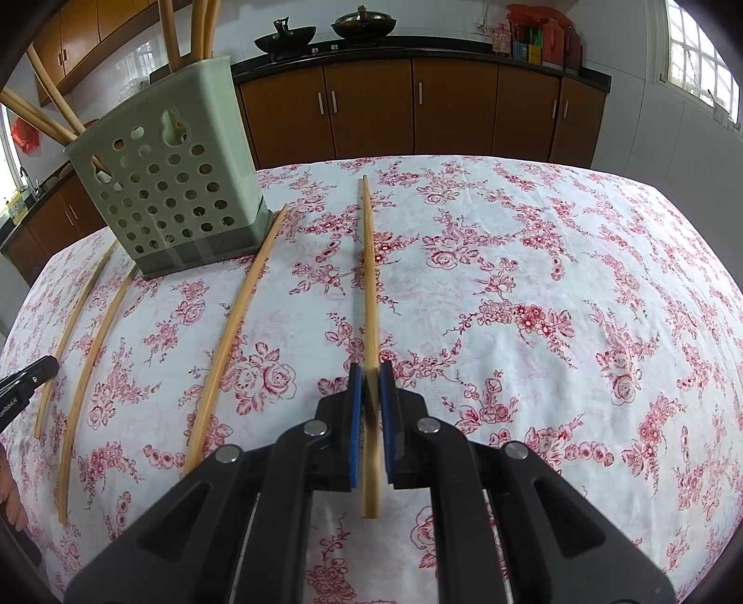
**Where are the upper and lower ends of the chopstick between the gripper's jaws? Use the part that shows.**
(368, 174) and (373, 517)

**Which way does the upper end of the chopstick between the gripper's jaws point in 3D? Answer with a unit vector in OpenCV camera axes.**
(-0.02, -0.77, 0.64)

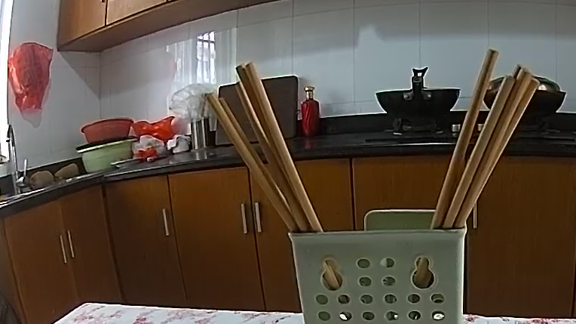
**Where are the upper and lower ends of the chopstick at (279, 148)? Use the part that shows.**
(244, 62) and (317, 232)

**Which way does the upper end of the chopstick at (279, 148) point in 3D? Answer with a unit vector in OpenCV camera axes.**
(-0.42, -0.90, -0.14)

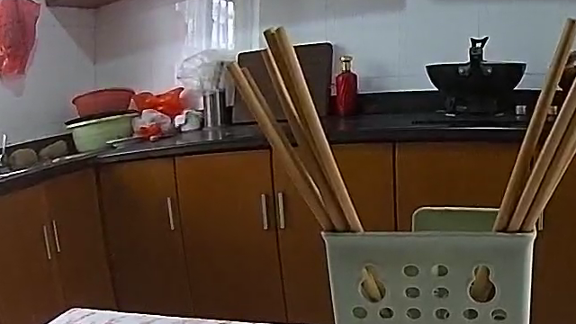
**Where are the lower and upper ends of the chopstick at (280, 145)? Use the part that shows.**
(331, 229) and (232, 60)

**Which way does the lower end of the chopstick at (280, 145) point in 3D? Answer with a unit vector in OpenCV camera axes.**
(0.52, 0.84, 0.16)

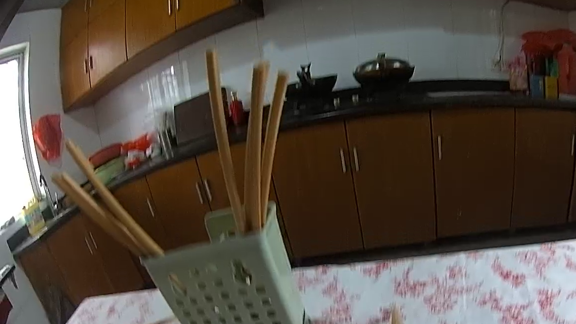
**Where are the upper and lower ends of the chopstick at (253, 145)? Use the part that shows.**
(263, 62) and (252, 230)

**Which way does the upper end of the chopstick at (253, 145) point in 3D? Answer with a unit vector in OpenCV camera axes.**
(0.09, -0.81, -0.58)

